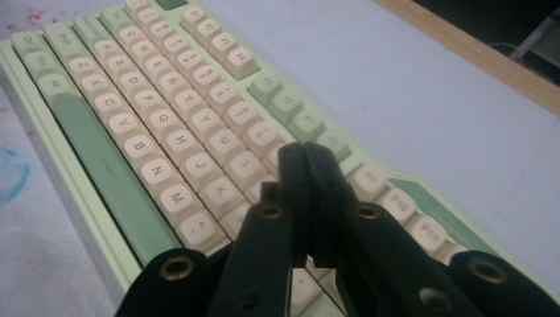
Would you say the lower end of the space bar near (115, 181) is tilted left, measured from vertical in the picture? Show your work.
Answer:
Ends: lower (161, 257); upper (63, 96)
Result: No.
